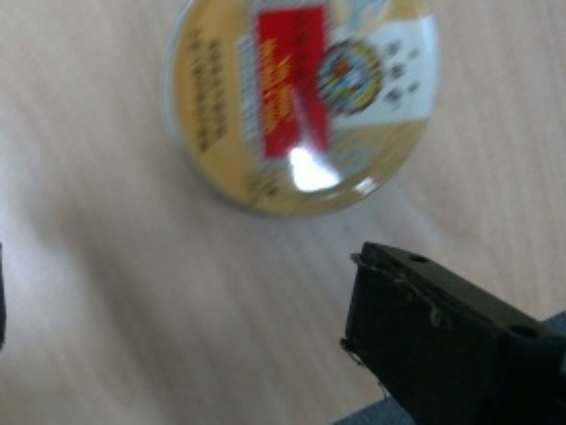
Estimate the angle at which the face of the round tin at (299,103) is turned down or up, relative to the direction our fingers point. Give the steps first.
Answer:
Normal (right, down, forward): x=0.38, y=0.14, z=-0.91
Fingers: x=-0.31, y=-0.24, z=0.92
Result: 6 degrees up
